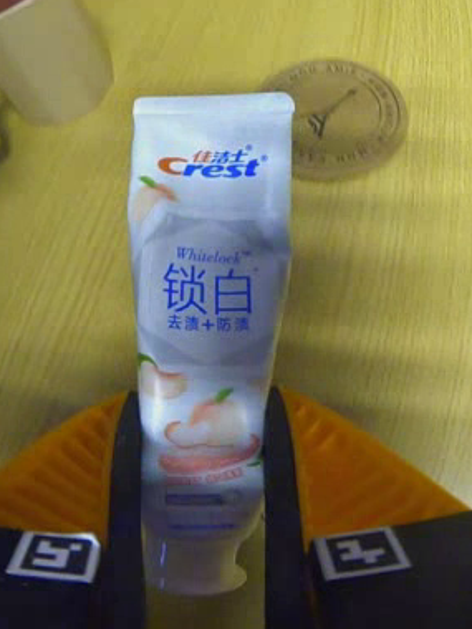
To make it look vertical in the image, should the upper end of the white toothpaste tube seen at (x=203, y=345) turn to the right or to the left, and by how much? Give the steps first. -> Ends: upper (x=206, y=91); lower (x=198, y=593)
Result: Turn it left by 1°.
